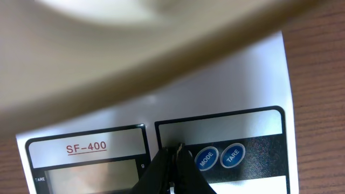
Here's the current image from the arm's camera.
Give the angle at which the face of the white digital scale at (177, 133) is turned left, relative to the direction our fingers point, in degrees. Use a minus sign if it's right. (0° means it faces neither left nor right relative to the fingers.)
2
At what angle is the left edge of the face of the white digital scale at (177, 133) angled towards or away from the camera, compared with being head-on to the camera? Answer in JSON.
{"direction": "away", "degrees": 1}
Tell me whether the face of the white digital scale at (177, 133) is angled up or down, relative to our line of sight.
down
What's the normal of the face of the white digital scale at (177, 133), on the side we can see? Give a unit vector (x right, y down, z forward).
x=-0.04, y=0.10, z=-0.99
